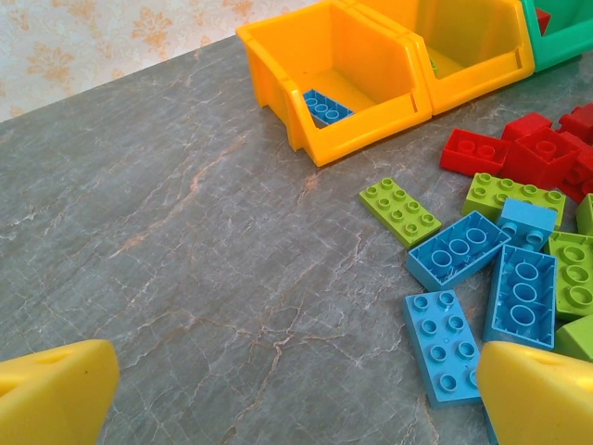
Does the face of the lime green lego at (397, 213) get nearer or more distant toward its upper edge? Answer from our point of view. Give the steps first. Normal (right, down, forward): x=-0.15, y=-0.62, z=-0.77
Result: More distant
